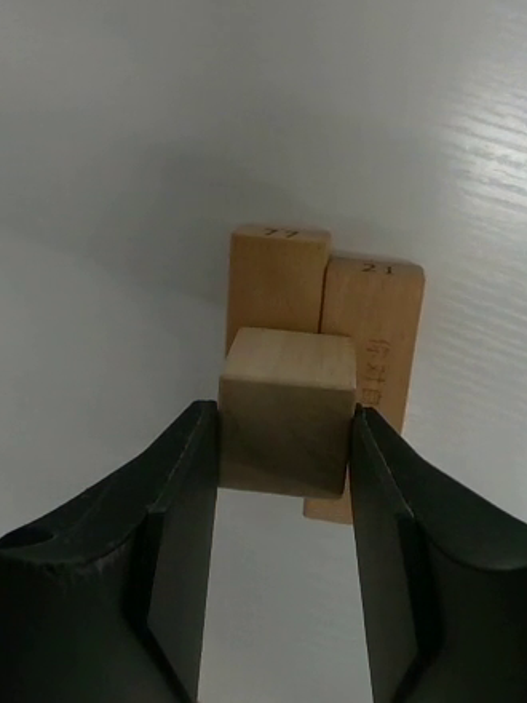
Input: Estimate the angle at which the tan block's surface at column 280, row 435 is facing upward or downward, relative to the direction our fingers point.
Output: 30 degrees up
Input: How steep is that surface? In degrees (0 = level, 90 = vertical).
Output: 4 degrees
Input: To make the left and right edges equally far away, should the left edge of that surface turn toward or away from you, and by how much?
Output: turn it 6 degrees toward me
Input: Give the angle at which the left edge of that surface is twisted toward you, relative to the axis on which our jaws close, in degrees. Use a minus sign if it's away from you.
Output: -4
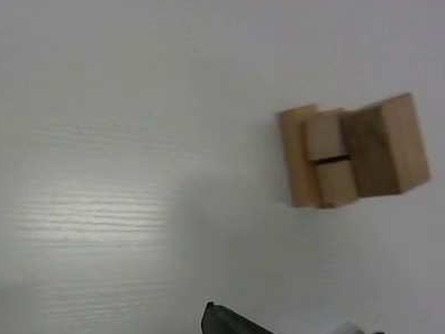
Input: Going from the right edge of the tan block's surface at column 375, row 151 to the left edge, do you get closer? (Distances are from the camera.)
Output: no
